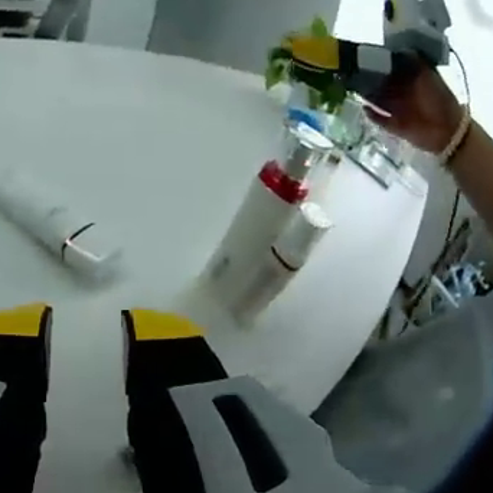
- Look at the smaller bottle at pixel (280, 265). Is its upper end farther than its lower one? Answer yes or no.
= No.
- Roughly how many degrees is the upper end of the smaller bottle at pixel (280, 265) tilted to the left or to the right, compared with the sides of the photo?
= 36 degrees to the right.
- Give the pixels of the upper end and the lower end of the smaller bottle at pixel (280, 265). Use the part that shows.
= (319, 206) and (235, 319)
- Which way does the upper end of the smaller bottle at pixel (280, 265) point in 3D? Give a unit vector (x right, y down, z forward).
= [0.45, -0.70, -0.55]
